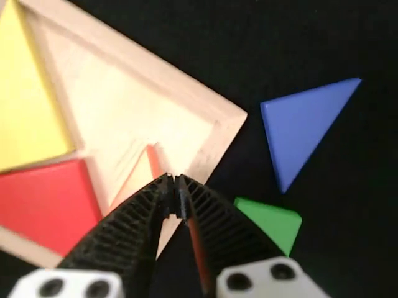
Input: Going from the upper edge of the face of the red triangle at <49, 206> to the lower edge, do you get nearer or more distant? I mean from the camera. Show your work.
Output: Normal (right, down, forward): x=0.05, y=0.22, z=-0.97
Result: more distant
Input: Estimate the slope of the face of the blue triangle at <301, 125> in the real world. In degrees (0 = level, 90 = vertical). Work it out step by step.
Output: Normal (right, down, forward): x=0.12, y=0.20, z=-0.97
Up: x=0.09, y=0.20, z=-0.98
Result: 2 degrees
